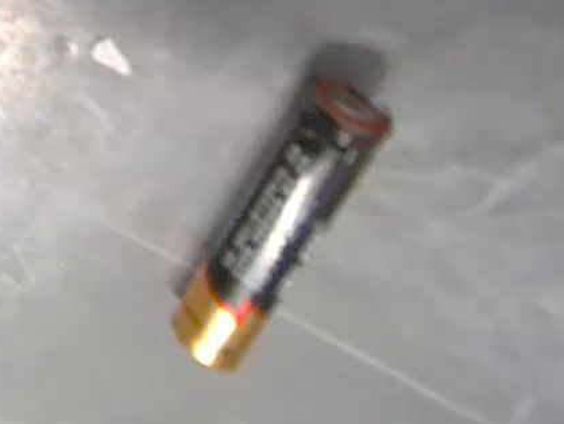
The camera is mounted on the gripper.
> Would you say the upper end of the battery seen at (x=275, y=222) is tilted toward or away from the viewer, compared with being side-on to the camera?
Toward the viewer.
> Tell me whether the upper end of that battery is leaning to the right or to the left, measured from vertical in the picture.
To the right.
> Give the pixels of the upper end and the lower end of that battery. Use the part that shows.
(x=356, y=89) and (x=193, y=357)
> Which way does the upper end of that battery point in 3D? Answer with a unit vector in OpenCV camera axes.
(0.50, -0.76, -0.43)
